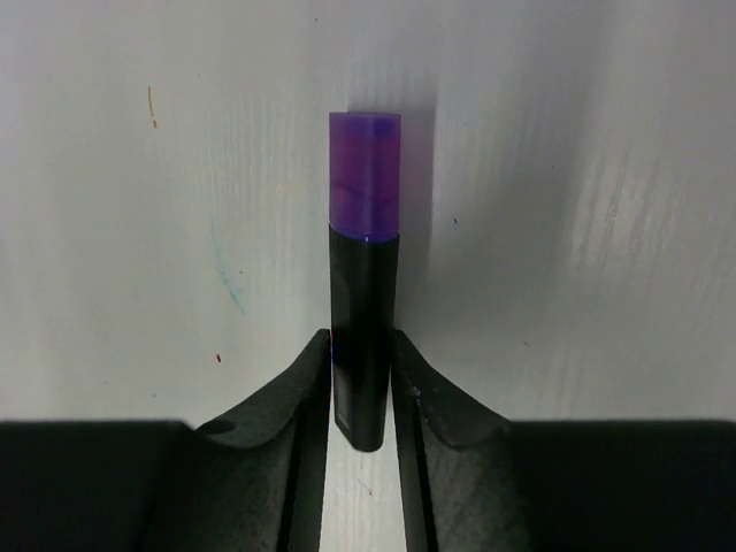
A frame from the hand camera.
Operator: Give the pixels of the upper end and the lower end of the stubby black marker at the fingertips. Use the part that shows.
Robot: 366,113 and 361,451
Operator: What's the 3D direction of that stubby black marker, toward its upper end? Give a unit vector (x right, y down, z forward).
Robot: (0.02, -0.94, -0.35)
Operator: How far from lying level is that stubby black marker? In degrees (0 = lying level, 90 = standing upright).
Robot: 1°.
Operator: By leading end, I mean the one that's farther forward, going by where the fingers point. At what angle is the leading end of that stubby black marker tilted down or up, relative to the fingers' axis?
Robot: 61° up.
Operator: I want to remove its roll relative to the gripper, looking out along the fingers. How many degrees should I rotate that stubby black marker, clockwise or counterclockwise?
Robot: Turn it 1° counterclockwise.
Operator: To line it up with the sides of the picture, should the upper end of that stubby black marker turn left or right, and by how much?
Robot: Turn it 1° left.
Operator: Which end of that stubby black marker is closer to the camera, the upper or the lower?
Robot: Upper.
